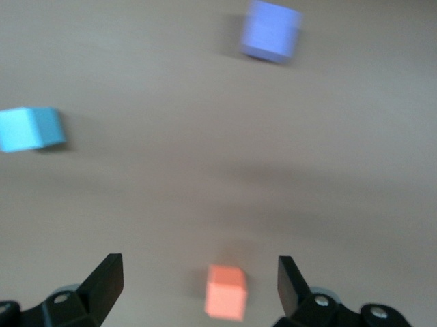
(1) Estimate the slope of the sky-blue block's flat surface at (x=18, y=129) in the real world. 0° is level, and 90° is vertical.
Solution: 1°
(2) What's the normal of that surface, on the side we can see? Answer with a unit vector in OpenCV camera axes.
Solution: (-0.01, 0.22, -0.98)
